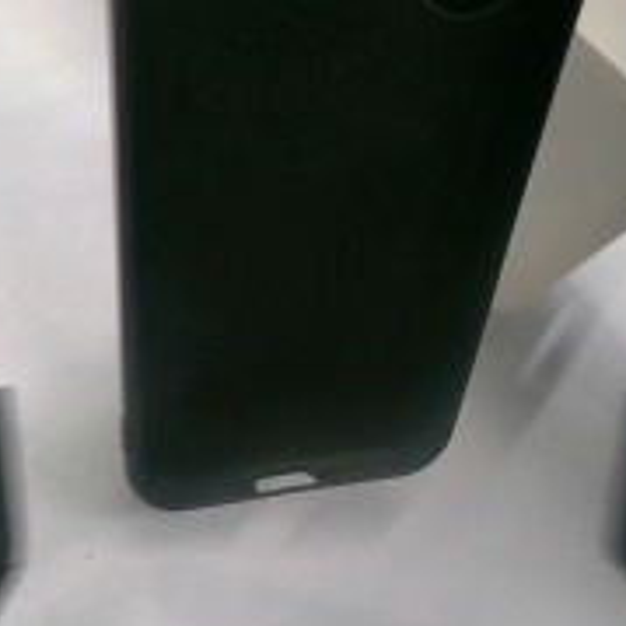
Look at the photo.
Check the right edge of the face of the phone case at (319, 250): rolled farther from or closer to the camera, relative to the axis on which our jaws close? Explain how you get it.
Normal (right, down, forward): [0.36, 0.47, -0.80]
Line between the fingertips: [1.00, 0.01, 0.10]
Result: farther
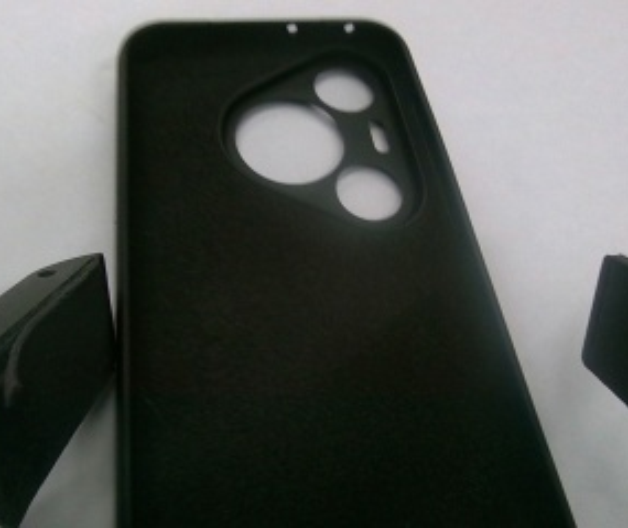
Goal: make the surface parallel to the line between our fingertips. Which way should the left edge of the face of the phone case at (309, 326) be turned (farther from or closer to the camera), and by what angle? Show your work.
Normal (right, down, forward): [0.15, -0.44, -0.88]
Line between the fingertips: [1.00, 0.00, 0.03]
Result: turn it farther from the camera by 7 degrees
